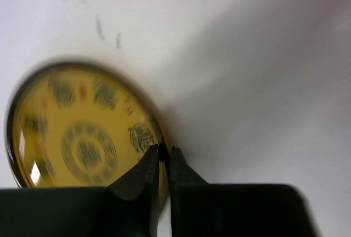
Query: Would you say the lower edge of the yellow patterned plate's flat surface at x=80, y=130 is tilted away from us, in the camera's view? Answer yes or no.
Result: yes
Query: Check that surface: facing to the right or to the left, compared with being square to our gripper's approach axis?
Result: left
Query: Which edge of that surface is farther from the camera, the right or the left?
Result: left
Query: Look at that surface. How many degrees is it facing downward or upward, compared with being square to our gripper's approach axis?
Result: up by 40°
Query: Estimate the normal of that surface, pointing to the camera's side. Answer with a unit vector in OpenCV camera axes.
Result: x=-0.33, y=0.13, z=-0.94
